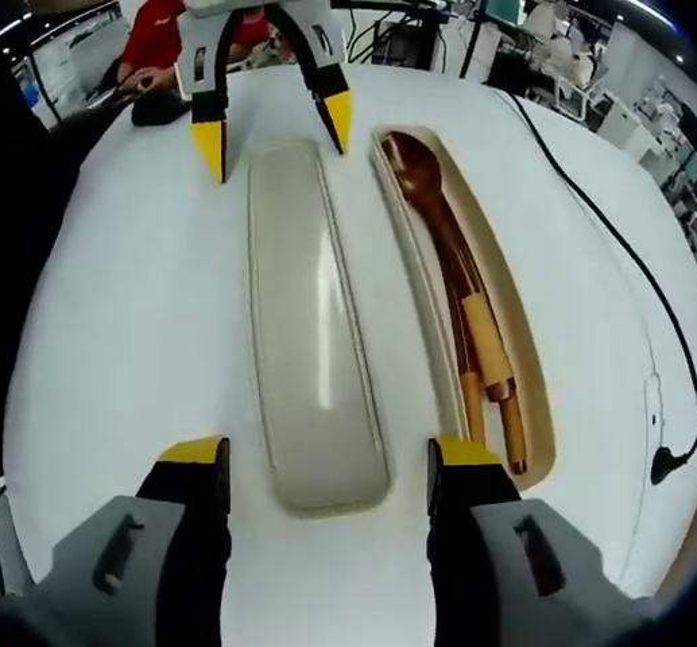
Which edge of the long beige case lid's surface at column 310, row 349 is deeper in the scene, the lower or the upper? the upper edge
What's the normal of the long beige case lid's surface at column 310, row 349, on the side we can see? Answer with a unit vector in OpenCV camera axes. (0.07, -0.34, -0.94)
